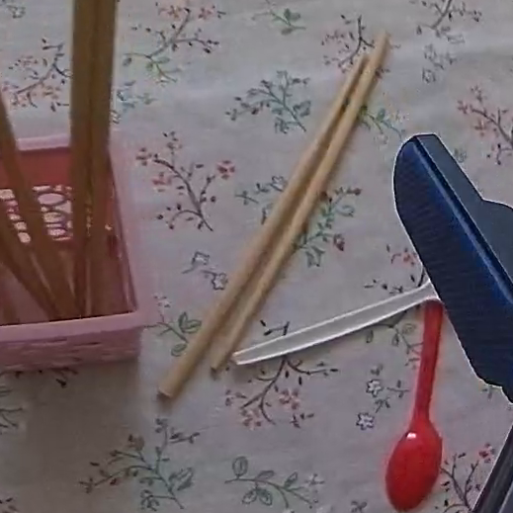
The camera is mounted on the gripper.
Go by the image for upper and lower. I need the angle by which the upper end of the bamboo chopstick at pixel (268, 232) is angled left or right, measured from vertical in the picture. 30° right
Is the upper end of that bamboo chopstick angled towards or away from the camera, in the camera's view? Away from the camera
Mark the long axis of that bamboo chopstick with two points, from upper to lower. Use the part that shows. (362, 57) and (163, 398)
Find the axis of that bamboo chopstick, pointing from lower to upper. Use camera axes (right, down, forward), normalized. x=0.46, y=-0.82, z=0.35
